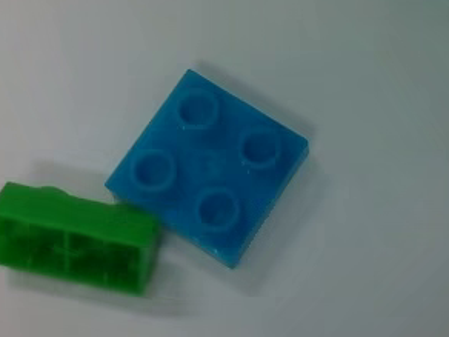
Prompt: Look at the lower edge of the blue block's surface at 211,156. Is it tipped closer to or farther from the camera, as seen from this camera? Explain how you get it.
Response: Normal (right, down, forward): [-0.01, -0.24, -0.97]
Result: Closer.

